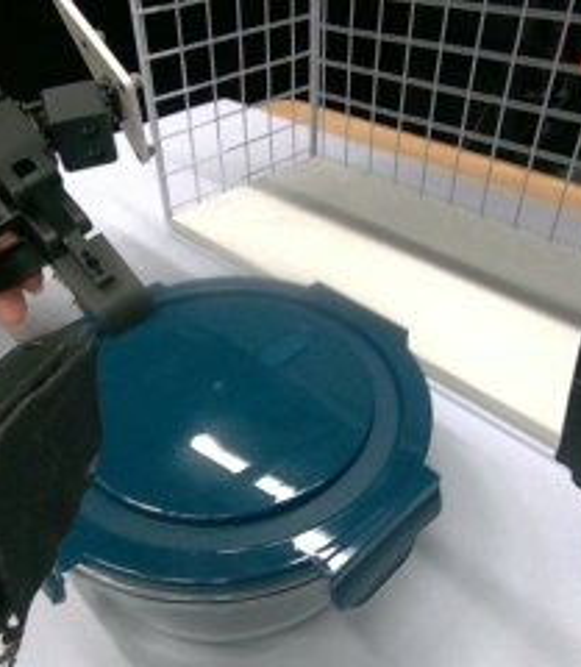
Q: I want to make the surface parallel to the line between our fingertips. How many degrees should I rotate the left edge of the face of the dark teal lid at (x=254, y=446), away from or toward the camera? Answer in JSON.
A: {"turn": "toward", "degrees": 1}
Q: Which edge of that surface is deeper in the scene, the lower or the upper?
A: The upper edge.
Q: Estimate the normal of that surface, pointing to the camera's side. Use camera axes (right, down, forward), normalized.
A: [0.01, -0.77, -0.63]
